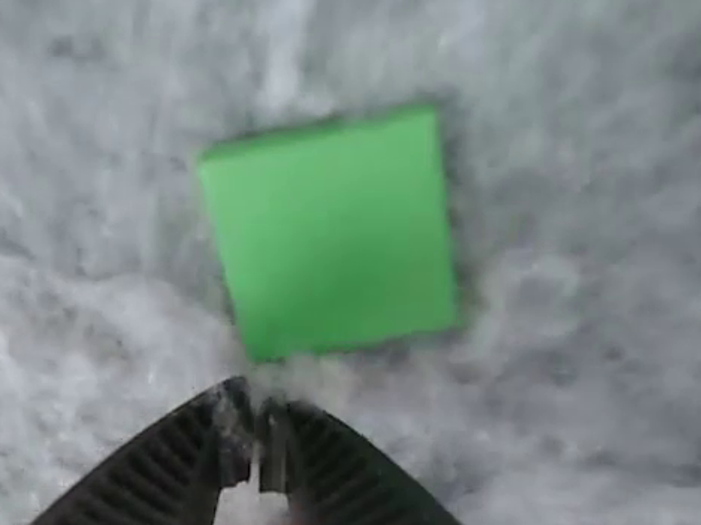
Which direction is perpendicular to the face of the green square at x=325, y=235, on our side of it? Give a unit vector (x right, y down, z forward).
x=0.02, y=0.40, z=-0.91
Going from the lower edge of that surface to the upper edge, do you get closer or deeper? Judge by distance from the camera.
Closer
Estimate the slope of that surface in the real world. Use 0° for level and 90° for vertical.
2 deg
